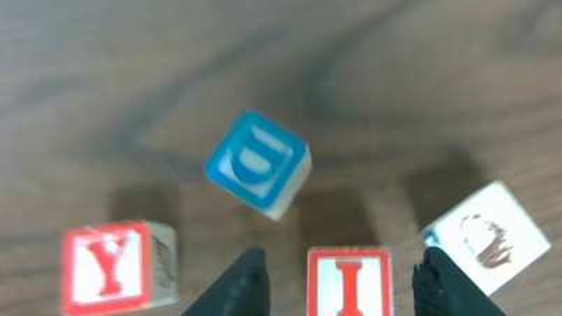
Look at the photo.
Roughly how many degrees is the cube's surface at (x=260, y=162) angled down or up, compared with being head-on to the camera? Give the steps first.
Normal (right, down, forward): x=-0.13, y=-0.22, z=-0.97
Result: Up by 12°.
